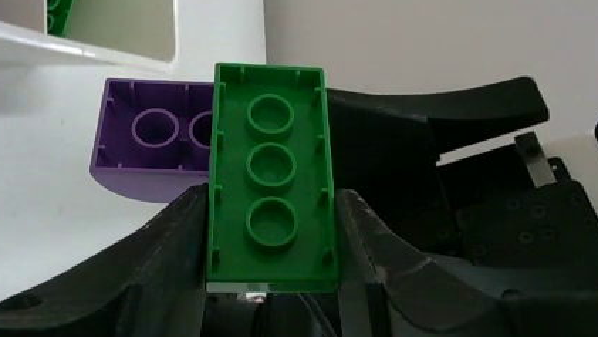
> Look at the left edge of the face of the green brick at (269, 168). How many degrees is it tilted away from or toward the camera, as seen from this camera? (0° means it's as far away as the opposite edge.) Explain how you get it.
Normal (right, down, forward): x=0.13, y=-0.51, z=-0.85
Result: toward by 6°
